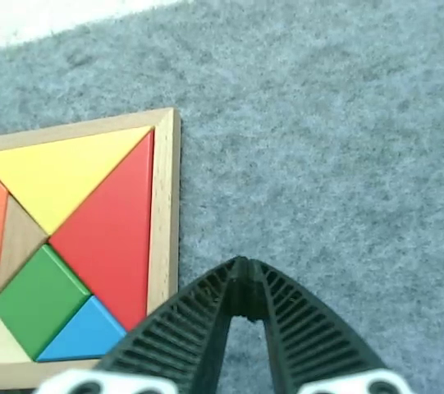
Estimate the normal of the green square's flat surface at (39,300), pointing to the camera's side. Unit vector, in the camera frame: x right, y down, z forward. (-0.32, -0.29, -0.90)
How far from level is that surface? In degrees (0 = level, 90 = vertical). 1°.
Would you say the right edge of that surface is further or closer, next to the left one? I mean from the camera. Closer.
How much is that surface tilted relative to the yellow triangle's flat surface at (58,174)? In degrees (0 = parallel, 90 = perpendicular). 1°.
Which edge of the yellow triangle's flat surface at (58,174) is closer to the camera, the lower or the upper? Lower.
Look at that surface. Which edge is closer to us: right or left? Right.
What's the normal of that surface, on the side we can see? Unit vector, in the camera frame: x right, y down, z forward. (-0.30, -0.31, -0.90)
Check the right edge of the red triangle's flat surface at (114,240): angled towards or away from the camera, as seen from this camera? Towards.
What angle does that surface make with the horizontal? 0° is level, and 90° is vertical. 1°.
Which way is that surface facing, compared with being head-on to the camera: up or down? Up.
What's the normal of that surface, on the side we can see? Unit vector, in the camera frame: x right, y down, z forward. (-0.30, -0.31, -0.90)
